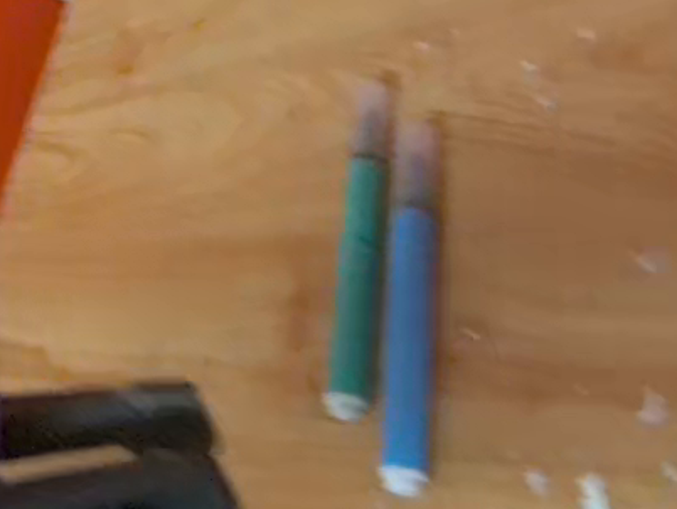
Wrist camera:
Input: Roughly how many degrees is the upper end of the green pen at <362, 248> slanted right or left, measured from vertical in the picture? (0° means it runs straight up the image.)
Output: right by 5 degrees
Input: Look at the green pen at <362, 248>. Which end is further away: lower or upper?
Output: upper
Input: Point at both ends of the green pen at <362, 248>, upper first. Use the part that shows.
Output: <377, 81> and <346, 420>
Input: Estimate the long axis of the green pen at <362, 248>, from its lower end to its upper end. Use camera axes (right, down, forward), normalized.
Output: [0.10, -0.91, 0.41]
